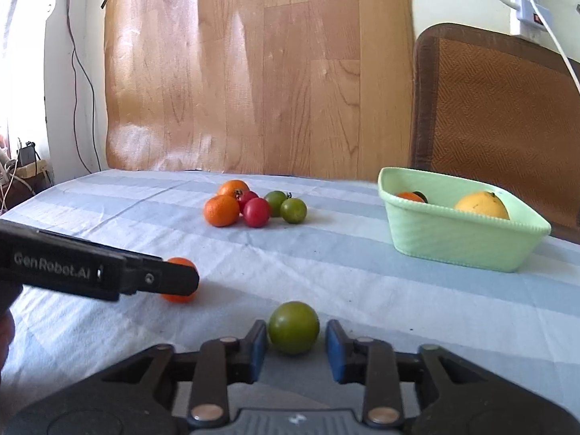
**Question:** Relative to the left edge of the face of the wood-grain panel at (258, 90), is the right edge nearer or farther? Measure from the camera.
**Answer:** nearer

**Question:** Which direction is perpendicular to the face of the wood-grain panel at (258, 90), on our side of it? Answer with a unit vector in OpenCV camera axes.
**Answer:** [-0.36, 0.34, -0.87]

